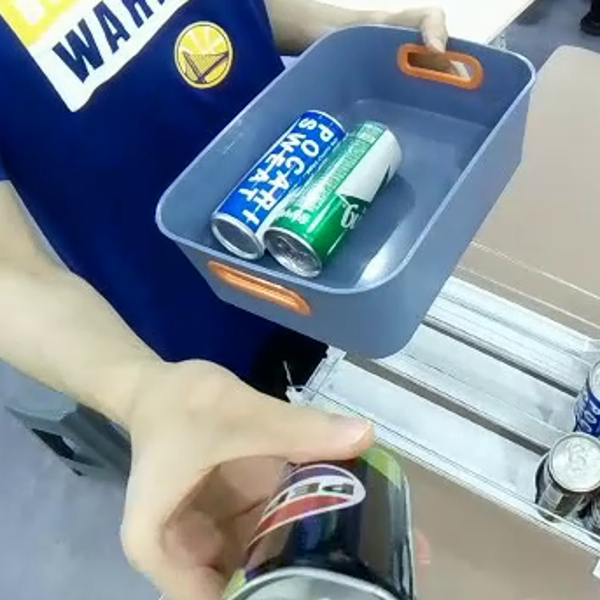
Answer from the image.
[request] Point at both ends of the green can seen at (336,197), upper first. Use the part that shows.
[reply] (388,128) and (285,267)
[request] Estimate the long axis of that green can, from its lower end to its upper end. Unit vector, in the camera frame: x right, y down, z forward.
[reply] [0.52, -0.78, 0.34]
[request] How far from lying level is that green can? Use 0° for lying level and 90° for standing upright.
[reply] 1°
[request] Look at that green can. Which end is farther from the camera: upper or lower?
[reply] the upper end
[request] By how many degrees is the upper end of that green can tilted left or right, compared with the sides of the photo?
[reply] right by 36°
